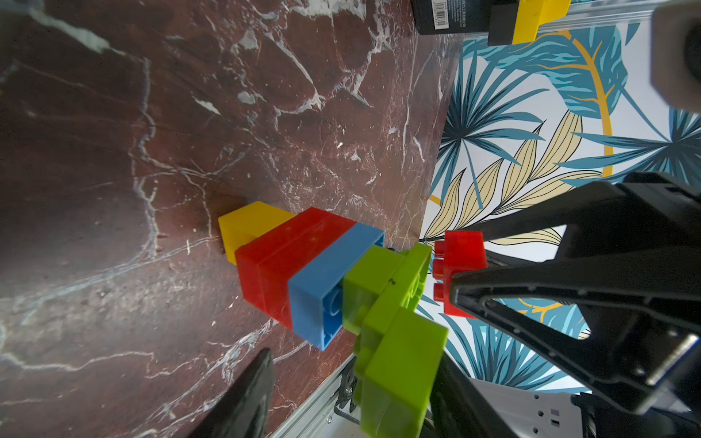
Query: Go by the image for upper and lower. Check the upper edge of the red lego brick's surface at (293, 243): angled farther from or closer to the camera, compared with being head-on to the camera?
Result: Farther from the camera.
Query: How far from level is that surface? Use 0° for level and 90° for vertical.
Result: 88 degrees.
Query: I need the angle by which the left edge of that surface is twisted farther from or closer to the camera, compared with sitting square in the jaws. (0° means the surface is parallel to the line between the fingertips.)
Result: 1 degree farther from the camera.
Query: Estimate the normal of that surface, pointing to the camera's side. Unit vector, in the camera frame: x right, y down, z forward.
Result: x=-0.02, y=-0.84, z=-0.53
